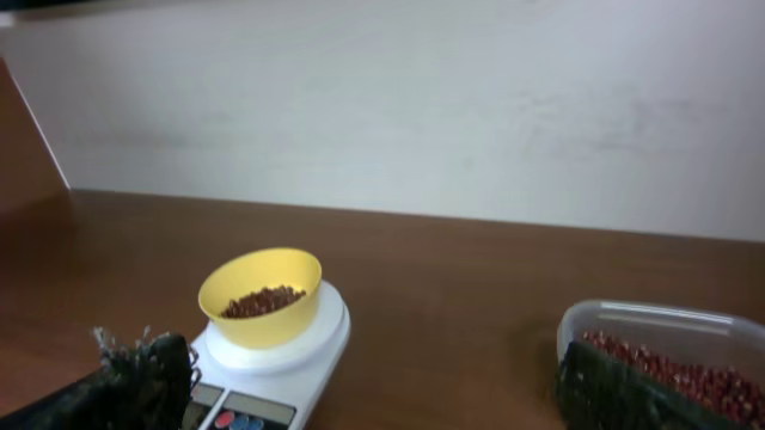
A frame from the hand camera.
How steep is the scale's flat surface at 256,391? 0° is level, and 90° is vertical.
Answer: 6°.
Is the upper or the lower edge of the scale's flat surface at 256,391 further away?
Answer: The upper edge.
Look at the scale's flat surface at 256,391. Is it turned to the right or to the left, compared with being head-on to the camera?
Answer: To the left.
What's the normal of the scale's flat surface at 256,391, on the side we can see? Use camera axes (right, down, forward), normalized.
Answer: x=-0.09, y=-0.85, z=-0.52
